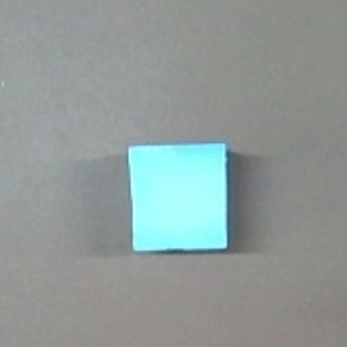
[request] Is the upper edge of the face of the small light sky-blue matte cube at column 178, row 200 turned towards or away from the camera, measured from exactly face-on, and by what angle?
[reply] 4 deg towards the camera
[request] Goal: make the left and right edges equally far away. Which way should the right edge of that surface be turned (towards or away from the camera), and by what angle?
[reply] 0 deg
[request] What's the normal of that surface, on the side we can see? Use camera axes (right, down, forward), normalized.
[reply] (-0.01, 0.04, -1.00)
